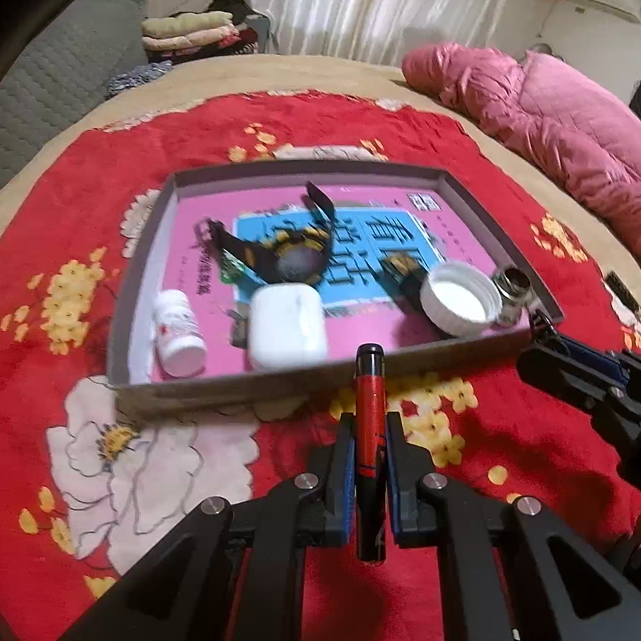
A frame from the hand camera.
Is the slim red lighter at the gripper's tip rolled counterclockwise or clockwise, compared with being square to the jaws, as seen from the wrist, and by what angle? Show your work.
Ends: upper [368, 343]; lower [372, 563]
Axis, lower to upper (right, down, forward): [0.04, -0.92, 0.39]
Fingers: [0.15, -0.19, 0.97]
Result: CCW by 1 degree
